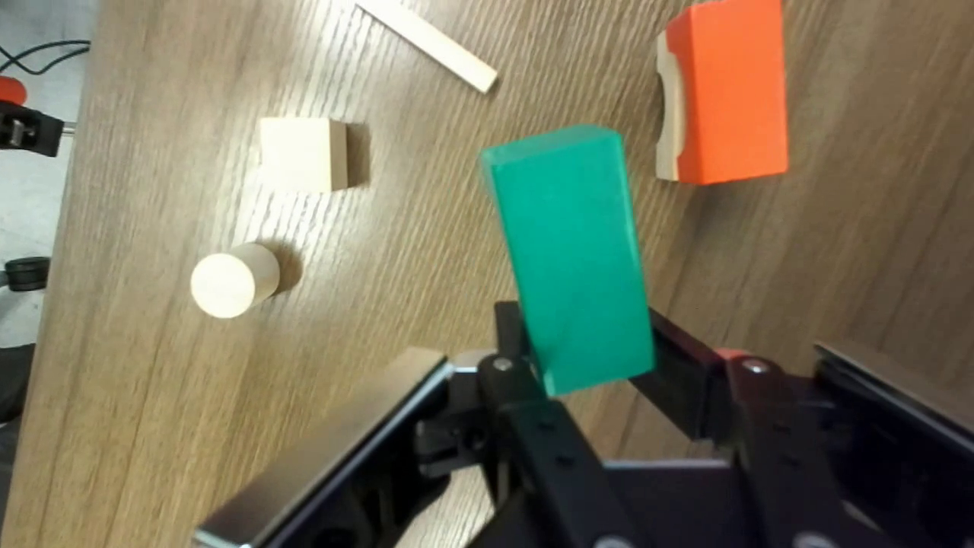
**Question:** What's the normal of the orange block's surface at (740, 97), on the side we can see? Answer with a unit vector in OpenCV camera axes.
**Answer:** [-0.06, 0.23, -0.97]

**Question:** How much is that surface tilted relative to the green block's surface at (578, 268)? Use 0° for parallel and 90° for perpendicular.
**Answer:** 7°

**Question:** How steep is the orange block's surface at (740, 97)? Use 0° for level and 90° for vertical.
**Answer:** 2°

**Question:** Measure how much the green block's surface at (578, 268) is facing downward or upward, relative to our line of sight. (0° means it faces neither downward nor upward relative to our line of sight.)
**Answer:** down by 14°

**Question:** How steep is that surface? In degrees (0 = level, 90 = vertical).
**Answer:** 6°

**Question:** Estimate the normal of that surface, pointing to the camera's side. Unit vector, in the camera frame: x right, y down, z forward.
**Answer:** [0.05, 0.25, -0.97]

